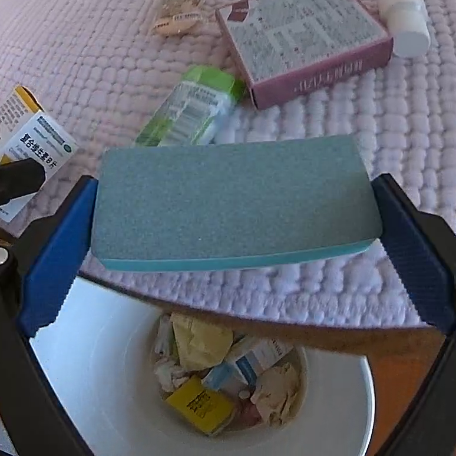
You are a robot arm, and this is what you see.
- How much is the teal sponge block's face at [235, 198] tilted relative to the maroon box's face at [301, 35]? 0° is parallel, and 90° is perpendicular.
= 11 deg
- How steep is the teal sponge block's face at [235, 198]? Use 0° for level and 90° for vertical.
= 11 deg
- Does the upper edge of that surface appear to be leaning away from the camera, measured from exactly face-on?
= yes
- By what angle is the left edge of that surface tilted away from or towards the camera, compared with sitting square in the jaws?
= 0 deg
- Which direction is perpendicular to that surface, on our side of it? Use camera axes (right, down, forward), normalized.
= (-0.02, -0.32, -0.95)
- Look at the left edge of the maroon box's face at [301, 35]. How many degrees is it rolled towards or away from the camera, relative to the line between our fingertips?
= away by 10 deg
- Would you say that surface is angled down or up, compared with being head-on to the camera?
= up
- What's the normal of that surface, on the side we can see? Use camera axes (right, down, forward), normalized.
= (-0.21, -0.31, -0.93)
